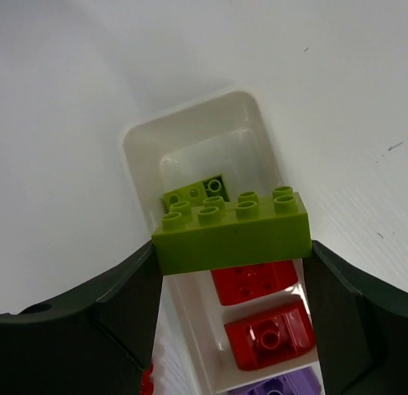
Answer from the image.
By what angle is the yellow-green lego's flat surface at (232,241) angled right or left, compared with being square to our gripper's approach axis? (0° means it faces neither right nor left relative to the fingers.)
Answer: left by 4 degrees
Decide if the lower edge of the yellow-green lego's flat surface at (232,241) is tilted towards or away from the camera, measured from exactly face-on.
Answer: away from the camera
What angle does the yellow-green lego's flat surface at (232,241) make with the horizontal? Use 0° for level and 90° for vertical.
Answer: 19 degrees
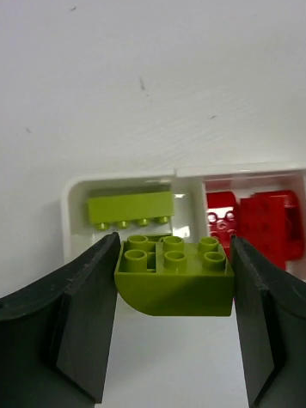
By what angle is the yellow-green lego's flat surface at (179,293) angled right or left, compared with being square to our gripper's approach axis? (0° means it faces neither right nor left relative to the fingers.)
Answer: right by 5 degrees
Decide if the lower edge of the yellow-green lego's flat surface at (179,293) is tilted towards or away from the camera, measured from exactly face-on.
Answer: away from the camera
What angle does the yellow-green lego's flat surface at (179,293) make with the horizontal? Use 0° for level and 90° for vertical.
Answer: 30 degrees
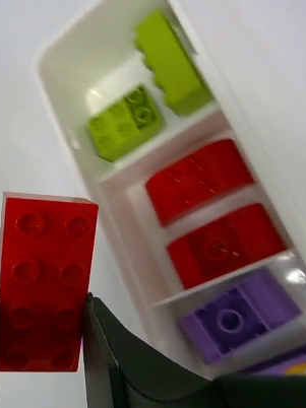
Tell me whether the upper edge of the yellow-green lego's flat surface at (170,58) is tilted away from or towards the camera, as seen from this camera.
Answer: away from the camera
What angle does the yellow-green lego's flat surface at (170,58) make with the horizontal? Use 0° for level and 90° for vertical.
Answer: 4 degrees
